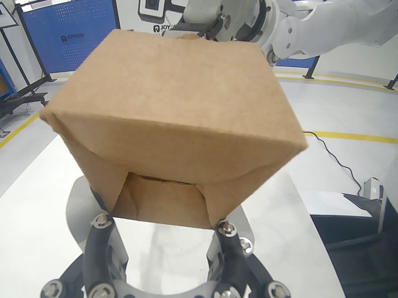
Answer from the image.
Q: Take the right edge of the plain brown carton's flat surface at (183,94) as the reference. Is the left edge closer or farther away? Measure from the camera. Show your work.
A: Normal (right, down, forward): x=0.20, y=-0.64, z=-0.74
Result: Closer.
